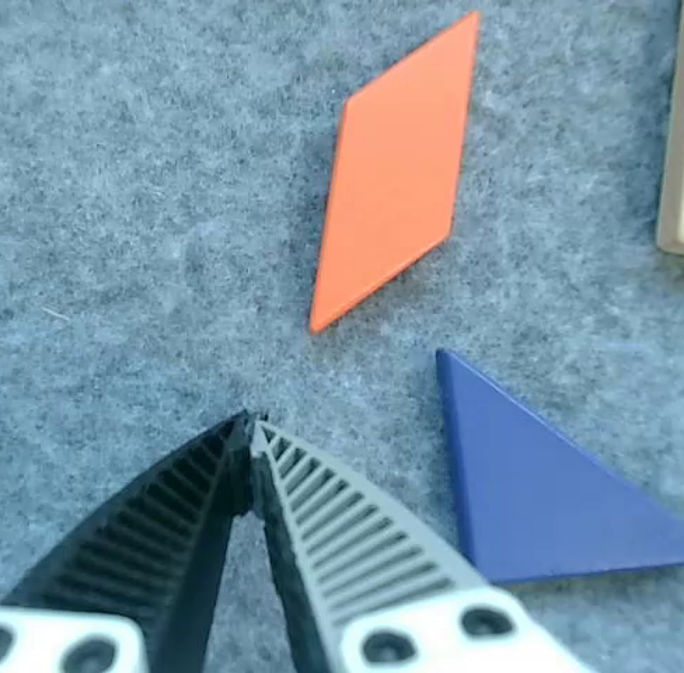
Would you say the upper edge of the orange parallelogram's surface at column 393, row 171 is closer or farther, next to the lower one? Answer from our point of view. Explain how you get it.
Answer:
Normal (right, down, forward): (0.07, -0.08, -0.99)
Result: farther
